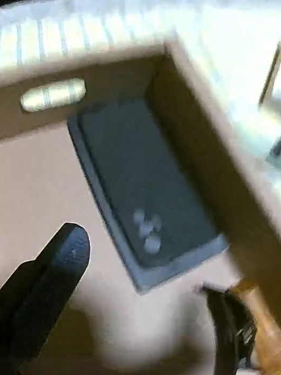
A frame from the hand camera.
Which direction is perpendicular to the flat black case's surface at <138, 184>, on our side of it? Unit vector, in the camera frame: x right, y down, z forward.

x=0.09, y=-0.40, z=-0.91

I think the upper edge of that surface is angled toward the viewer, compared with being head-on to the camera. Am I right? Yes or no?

No.

